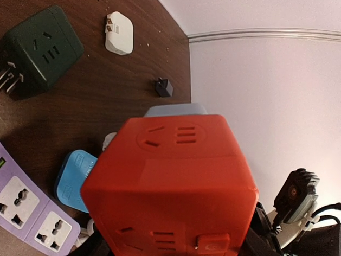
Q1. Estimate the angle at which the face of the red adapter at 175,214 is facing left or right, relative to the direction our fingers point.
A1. left by 3°

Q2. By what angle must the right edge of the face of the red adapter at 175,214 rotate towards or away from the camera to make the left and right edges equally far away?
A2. turn it away from the camera by 4°

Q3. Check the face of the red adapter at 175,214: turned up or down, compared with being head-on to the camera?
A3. down

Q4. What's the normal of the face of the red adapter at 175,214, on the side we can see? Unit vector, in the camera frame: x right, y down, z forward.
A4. x=-0.07, y=0.35, z=-0.93

